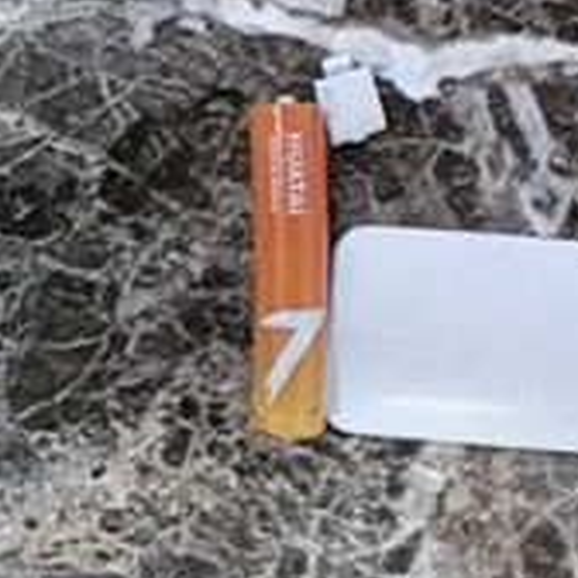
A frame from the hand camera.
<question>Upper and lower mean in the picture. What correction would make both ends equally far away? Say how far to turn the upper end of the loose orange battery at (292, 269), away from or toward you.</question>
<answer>Turn it away from me by 1°</answer>
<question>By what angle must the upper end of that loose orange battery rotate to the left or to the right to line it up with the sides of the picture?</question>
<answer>Turn it to the left by 1°</answer>
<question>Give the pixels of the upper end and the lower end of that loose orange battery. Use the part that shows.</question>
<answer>(290, 101) and (285, 437)</answer>
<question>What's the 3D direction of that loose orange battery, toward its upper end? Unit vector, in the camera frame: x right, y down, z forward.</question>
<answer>[0.02, -1.00, -0.04]</answer>
